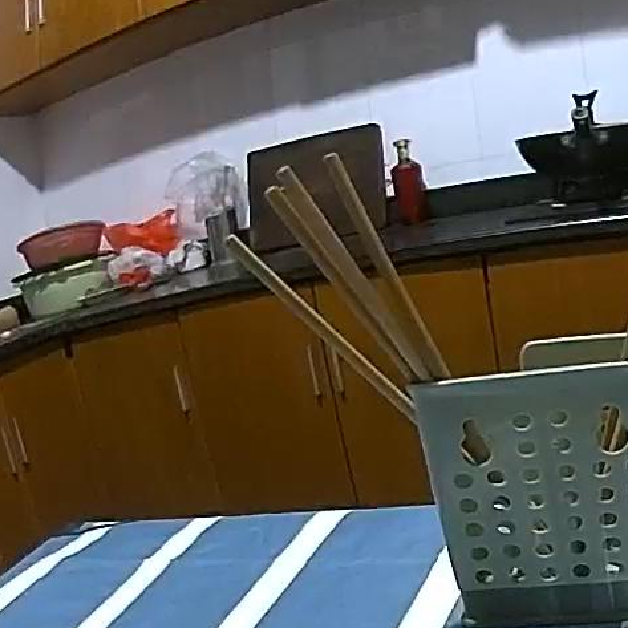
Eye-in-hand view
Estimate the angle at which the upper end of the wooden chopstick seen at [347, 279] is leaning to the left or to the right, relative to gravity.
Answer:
26 degrees to the left.
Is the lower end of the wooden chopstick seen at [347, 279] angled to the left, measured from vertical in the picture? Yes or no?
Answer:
No.
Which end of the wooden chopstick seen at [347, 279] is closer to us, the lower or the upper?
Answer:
The upper end.
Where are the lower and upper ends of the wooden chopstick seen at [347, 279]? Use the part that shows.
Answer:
[423, 383] and [275, 174]
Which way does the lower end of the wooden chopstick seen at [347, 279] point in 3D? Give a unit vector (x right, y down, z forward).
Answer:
[0.60, 0.78, 0.18]
